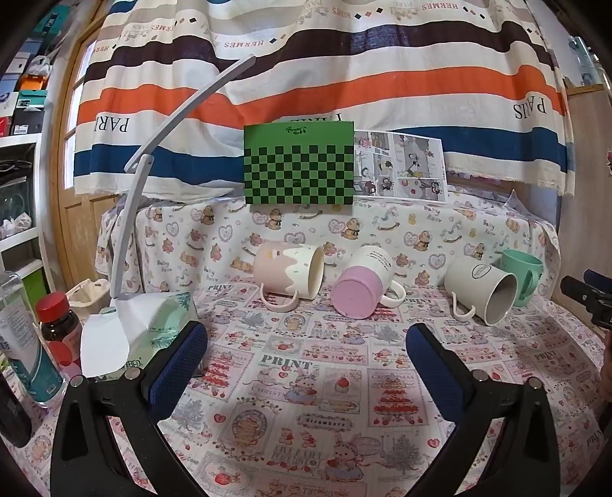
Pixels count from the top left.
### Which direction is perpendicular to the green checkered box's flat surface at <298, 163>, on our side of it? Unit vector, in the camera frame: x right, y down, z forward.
(-0.11, 0.34, -0.93)

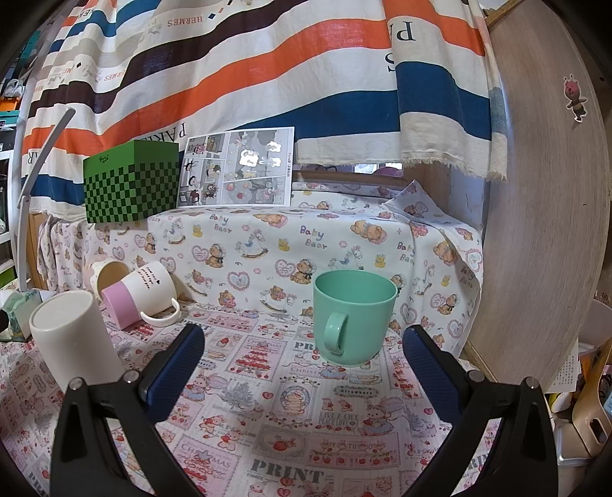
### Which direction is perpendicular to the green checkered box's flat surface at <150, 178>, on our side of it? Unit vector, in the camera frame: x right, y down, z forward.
(1.00, 0.05, -0.07)

